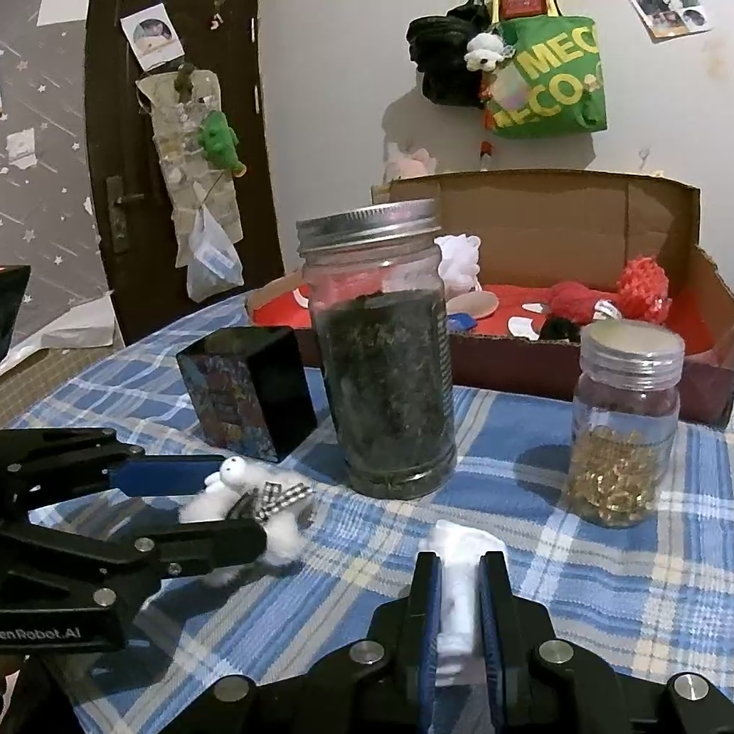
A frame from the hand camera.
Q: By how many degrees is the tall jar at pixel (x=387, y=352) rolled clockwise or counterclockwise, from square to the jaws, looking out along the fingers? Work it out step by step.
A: Ends: lower (x=412, y=498); upper (x=367, y=206)
Axis, upper to lower (right, down, forward): (0.17, 0.91, 0.37)
Fingers: (0.20, -0.06, 0.98)
Result: Counterclockwise by 5°
